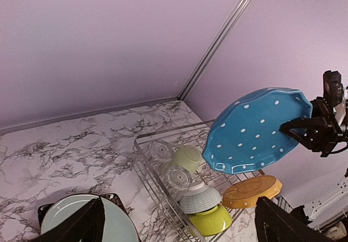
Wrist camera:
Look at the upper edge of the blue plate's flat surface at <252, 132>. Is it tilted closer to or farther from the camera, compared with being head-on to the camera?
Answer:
Closer.
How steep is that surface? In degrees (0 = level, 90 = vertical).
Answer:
88°.
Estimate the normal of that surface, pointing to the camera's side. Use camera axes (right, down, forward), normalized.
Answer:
x=0.07, y=0.66, z=-0.75
